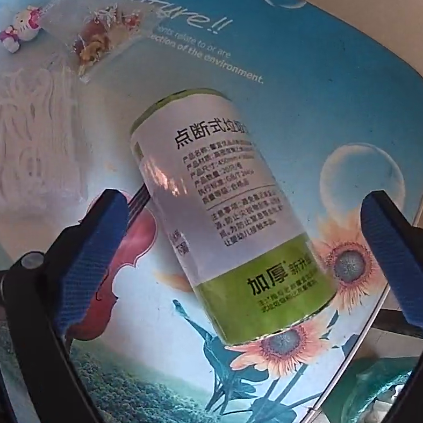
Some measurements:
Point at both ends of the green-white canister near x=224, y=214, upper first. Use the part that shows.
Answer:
x=175, y=93 and x=279, y=331
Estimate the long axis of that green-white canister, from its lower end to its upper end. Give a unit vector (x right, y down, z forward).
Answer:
(-0.37, -0.91, 0.18)
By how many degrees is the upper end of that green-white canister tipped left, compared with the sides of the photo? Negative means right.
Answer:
24
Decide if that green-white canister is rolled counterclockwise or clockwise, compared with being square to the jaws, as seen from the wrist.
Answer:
counterclockwise
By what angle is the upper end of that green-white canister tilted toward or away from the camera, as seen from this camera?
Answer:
10 degrees away
